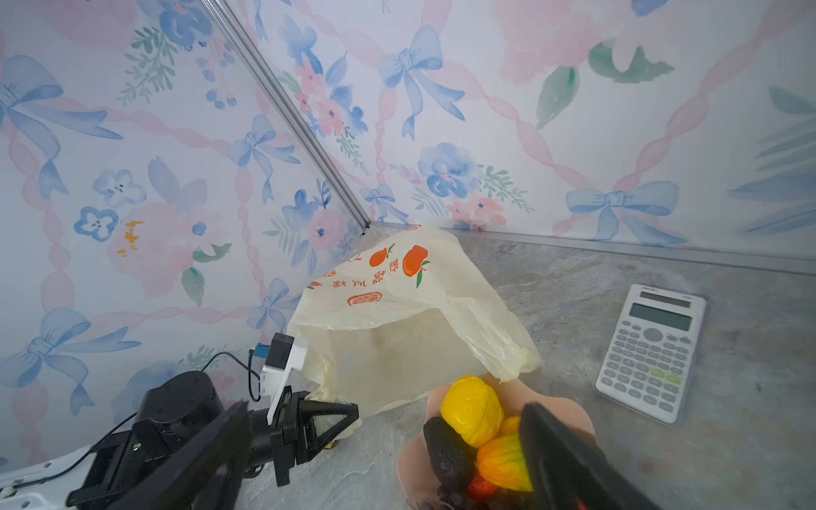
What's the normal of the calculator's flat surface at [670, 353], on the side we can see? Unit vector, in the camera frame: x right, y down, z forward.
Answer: x=-0.43, y=-0.66, z=-0.62
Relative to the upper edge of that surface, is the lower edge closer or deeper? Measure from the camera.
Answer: closer
